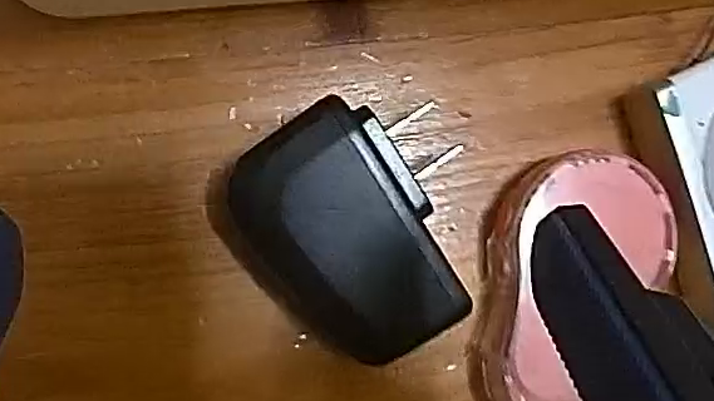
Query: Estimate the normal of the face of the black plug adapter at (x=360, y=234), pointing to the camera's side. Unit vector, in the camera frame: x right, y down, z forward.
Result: [0.19, 0.01, -0.98]
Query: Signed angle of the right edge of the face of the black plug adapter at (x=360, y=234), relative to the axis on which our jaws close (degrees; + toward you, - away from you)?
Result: -3
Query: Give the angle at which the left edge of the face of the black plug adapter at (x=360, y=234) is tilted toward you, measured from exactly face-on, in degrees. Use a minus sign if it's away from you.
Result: 11
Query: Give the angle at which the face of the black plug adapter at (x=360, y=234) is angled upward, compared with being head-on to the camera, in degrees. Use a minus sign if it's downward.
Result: -3
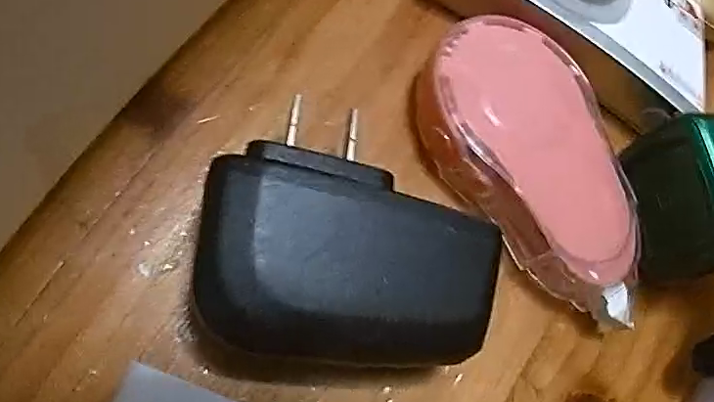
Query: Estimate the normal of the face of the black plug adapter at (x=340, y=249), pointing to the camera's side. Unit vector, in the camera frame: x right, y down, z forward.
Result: [0.28, -0.26, -0.92]
